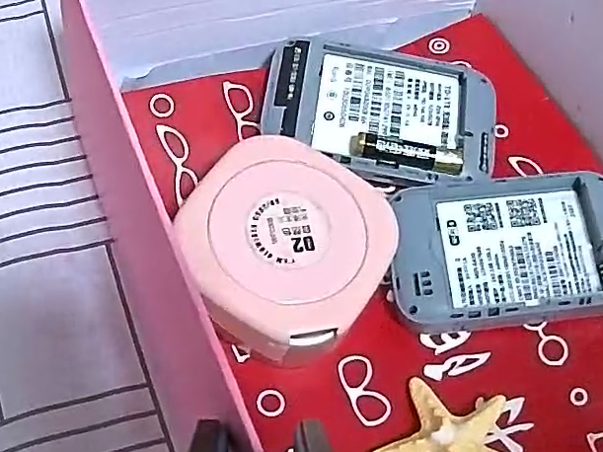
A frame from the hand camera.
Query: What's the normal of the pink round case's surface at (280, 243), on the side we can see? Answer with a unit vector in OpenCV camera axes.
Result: (0.20, -0.47, -0.86)
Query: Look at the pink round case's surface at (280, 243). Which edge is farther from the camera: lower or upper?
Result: The upper edge
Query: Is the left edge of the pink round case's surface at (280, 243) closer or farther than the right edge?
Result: Closer
